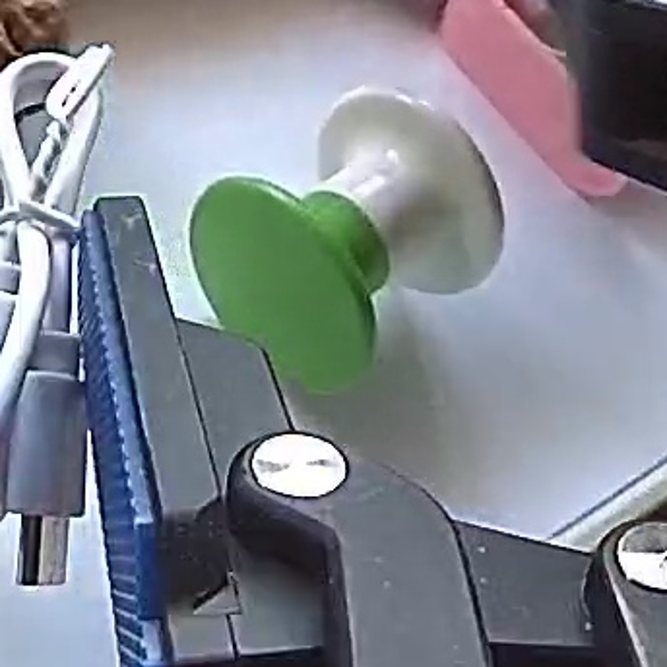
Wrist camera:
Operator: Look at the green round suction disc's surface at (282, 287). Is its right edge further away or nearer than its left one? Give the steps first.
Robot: Normal (right, down, forward): x=-0.57, y=0.56, z=-0.61
Result: nearer
